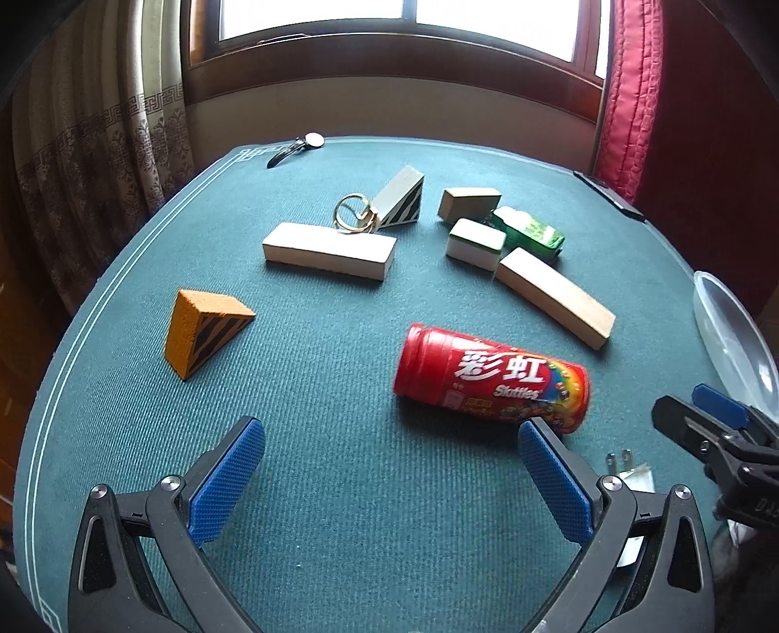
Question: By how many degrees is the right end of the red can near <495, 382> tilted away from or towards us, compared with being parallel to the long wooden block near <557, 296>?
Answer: 18° away

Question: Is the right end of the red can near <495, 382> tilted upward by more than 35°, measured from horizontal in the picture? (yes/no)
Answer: No

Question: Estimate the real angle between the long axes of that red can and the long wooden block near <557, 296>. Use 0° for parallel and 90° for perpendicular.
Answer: 31°

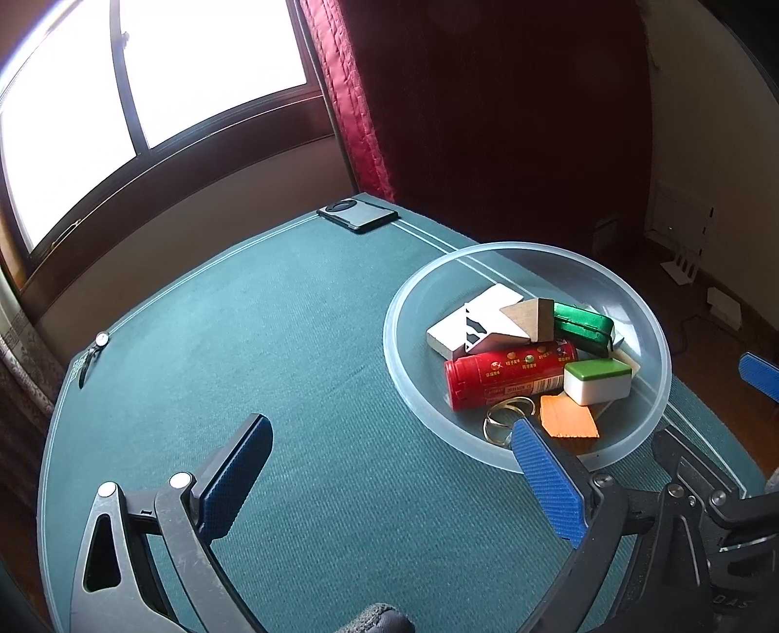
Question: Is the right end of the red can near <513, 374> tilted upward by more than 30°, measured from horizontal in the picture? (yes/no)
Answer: No

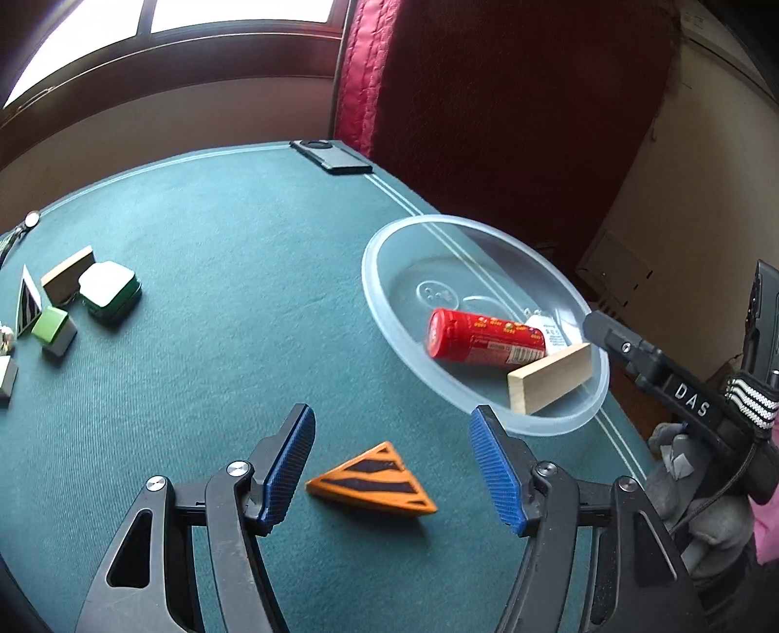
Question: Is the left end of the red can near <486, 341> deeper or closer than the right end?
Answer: Closer

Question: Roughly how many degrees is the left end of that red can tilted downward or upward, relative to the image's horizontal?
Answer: 8° up

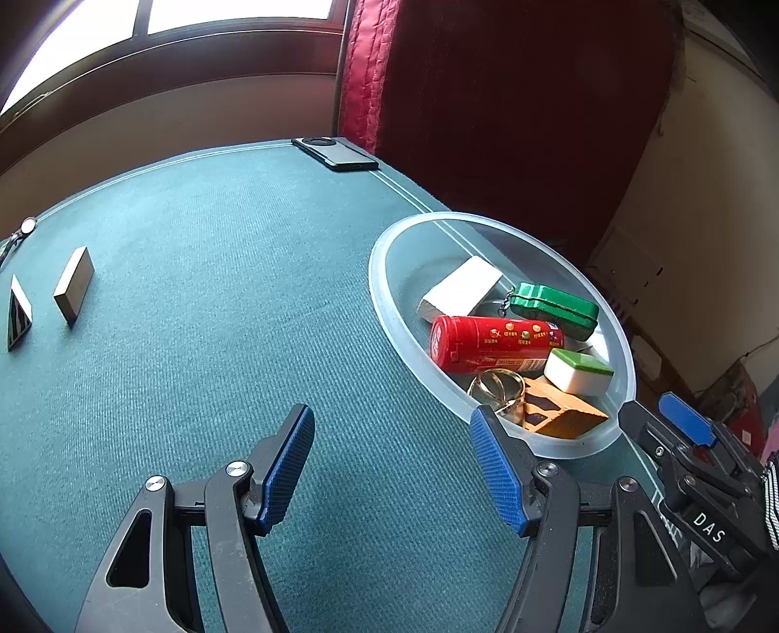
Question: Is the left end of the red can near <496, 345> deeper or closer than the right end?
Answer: Closer

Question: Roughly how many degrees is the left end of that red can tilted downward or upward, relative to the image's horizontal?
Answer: 0°

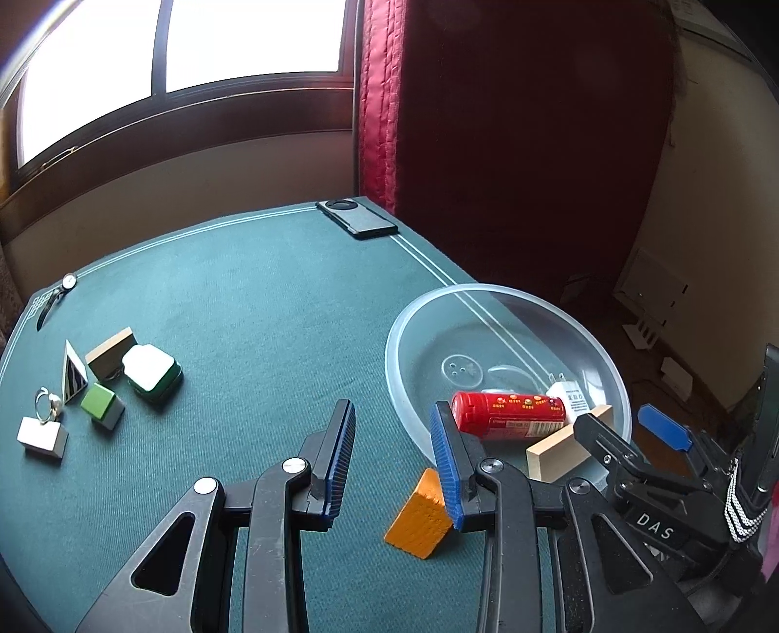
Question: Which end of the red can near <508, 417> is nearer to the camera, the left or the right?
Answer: Left

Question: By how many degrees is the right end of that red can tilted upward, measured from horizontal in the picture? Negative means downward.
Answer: 0

